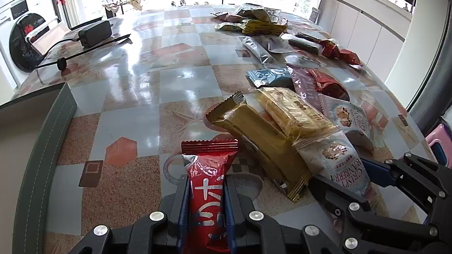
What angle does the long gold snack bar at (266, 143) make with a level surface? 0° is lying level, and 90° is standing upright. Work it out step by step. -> Ends: upper (221, 98); lower (307, 190)
Axis, lower to upper (right, down, forward): x=-0.67, y=-0.70, z=0.25
Up: x=0.09, y=-0.65, z=-0.75
Result: 12 degrees
